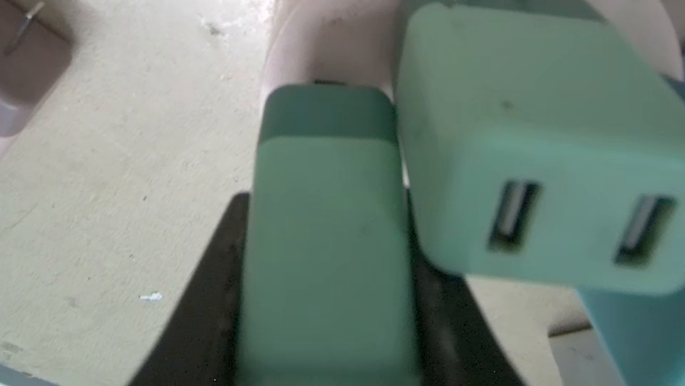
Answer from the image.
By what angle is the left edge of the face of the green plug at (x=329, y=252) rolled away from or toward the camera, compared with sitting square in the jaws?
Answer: 0°
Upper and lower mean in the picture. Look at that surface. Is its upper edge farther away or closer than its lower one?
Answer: farther away
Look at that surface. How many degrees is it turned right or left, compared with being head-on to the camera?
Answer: 1° right
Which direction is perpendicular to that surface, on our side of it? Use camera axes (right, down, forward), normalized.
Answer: [0.04, -0.52, -0.86]
